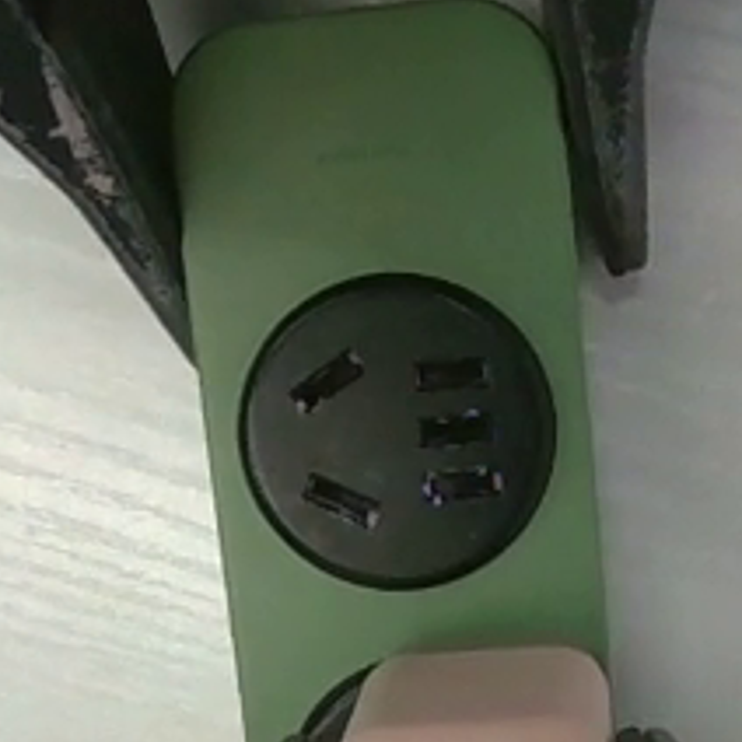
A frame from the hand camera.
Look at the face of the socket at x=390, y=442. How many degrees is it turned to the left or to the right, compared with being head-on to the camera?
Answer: left by 5°
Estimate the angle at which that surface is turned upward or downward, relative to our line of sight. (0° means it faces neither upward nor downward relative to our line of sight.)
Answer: down by 5°
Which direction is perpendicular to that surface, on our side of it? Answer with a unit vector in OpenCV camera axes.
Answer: (-0.09, 0.05, -0.99)
